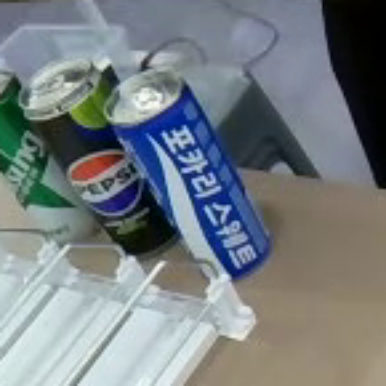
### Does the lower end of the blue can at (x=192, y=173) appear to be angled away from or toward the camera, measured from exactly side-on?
away

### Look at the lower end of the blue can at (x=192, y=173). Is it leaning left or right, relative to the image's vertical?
right

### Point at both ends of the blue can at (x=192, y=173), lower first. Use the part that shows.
(x=246, y=274) and (x=135, y=74)

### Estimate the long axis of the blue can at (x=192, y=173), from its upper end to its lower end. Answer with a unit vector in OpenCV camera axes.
[0.42, 0.77, 0.47]

